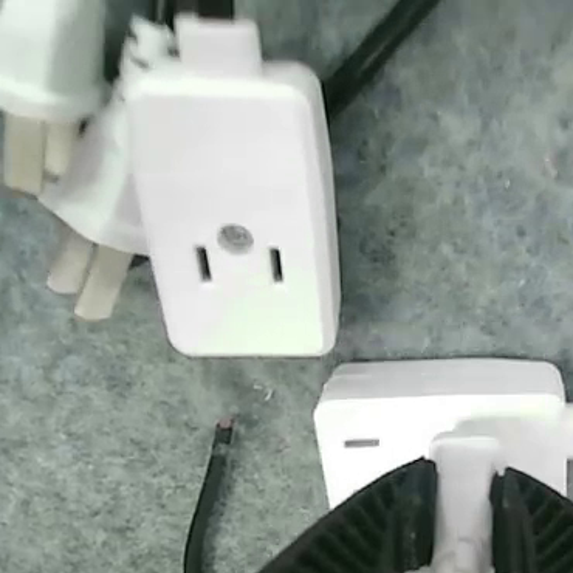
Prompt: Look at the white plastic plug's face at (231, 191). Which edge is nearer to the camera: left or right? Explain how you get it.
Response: Normal (right, down, forward): x=-0.21, y=0.39, z=-0.90
Result: the right edge

